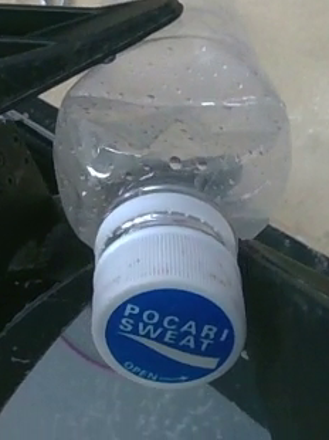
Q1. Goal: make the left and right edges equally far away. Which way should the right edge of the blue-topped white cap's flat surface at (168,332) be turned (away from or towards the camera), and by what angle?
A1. 0°.

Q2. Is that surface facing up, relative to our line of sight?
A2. Nope.

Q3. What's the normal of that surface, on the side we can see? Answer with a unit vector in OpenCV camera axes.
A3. (0.01, 0.53, -0.85)

